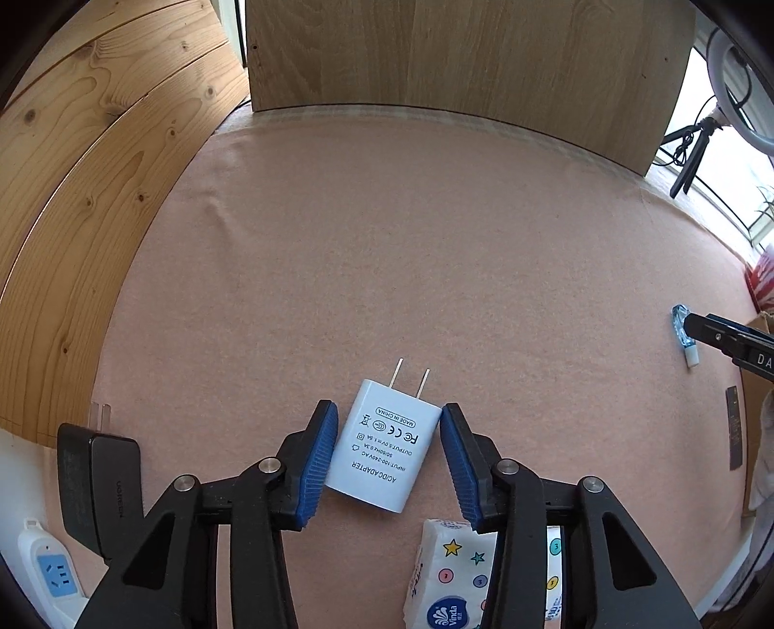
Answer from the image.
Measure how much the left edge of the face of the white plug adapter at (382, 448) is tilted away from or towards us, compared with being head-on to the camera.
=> 6° towards us
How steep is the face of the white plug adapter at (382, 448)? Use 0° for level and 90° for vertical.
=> 3°
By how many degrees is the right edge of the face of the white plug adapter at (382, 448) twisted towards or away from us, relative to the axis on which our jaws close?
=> 6° away from us
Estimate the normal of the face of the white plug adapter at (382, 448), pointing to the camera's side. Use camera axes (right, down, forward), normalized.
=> (0.11, -0.46, -0.88)
